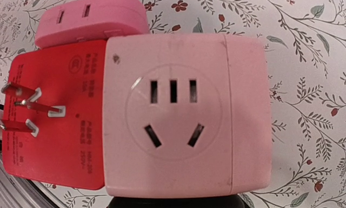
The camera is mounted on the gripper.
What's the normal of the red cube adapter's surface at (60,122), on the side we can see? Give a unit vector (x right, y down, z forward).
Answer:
(0.00, -0.17, -0.99)
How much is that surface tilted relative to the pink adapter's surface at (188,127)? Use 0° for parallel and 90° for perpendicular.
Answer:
2°.
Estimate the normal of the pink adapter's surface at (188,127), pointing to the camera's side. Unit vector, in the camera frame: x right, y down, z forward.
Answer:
(-0.01, -0.13, -0.99)
